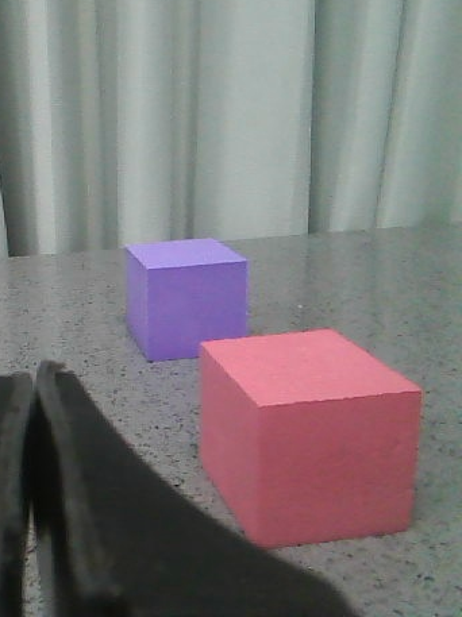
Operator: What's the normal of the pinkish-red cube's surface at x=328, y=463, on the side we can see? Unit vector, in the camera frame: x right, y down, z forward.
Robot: (0.32, 0.34, -0.88)
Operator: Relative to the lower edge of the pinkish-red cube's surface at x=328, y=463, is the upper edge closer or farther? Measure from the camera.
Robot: Closer
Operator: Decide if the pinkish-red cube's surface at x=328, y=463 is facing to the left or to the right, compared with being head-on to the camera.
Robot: Right
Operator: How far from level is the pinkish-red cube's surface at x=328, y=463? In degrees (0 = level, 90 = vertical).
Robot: 90 degrees
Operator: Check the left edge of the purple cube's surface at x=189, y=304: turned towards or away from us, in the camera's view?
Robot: Towards
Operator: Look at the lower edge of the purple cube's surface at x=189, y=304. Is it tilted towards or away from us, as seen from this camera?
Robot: Away
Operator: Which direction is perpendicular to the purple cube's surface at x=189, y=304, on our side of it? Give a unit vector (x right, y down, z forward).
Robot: (0.34, 0.34, -0.88)
